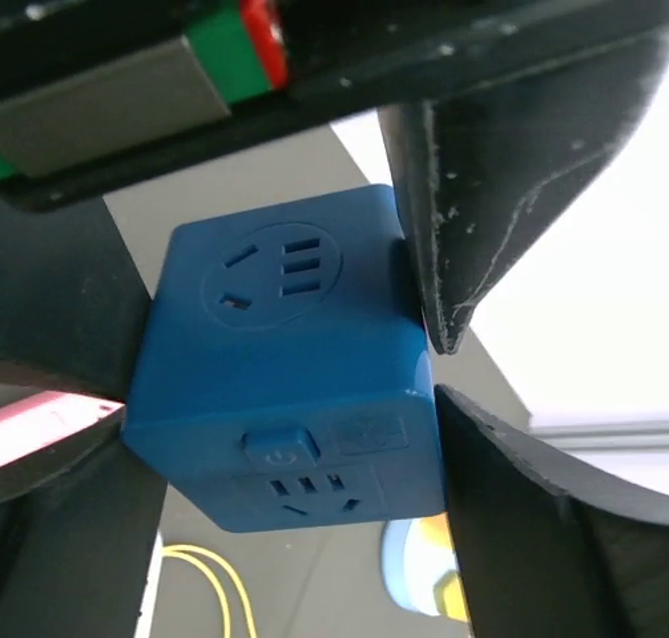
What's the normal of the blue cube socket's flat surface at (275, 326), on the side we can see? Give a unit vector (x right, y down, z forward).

(-0.23, -0.63, -0.75)

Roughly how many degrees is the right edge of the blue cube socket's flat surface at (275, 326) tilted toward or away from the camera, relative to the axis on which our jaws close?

15 degrees toward

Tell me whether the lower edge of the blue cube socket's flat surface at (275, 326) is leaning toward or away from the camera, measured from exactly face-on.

Toward

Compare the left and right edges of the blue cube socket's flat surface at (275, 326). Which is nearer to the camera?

Right

